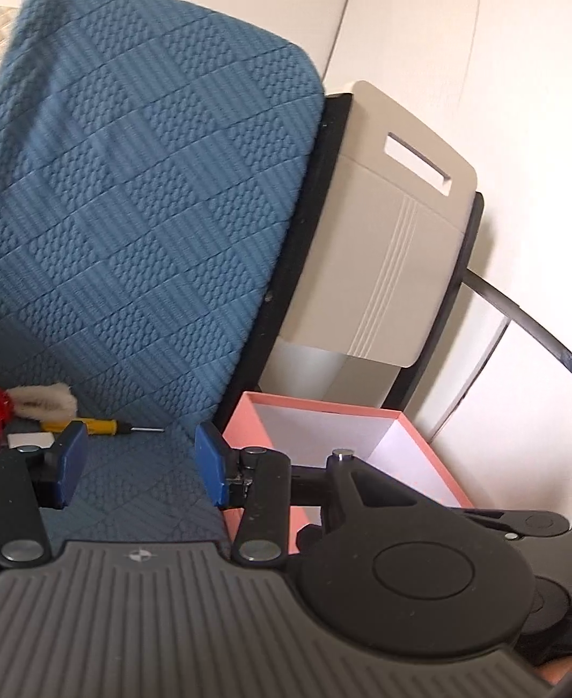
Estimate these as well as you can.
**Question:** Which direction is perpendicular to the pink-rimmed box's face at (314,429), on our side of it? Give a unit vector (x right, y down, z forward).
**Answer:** [0.42, 0.50, -0.76]

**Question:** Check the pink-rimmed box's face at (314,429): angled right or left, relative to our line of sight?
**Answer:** right

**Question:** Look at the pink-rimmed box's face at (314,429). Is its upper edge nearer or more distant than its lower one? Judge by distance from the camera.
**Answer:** nearer

